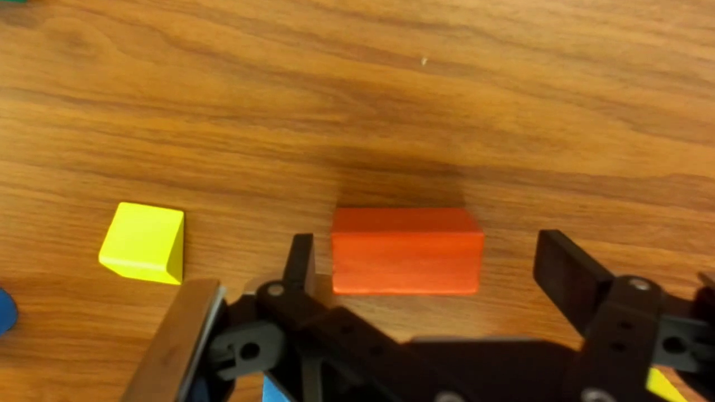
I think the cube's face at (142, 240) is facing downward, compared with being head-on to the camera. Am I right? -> nope
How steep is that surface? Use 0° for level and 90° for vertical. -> 46°
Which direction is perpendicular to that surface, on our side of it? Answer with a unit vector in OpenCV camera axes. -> x=0.12, y=-0.43, z=-0.90
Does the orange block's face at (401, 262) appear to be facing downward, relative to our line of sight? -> yep
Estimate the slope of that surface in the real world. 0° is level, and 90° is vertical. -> 2°
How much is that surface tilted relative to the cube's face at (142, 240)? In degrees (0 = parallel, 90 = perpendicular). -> 44°
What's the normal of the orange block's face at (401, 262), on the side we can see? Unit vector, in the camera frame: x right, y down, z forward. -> x=0.00, y=0.30, z=-0.95
